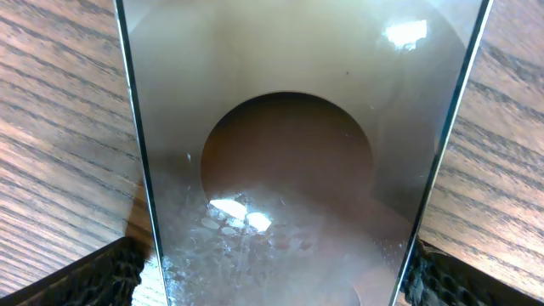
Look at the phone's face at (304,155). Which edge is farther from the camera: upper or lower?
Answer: The lower edge
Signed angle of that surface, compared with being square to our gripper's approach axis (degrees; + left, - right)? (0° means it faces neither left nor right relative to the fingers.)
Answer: 0
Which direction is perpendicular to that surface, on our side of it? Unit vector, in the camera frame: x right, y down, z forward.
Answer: (-0.01, 0.38, -0.92)
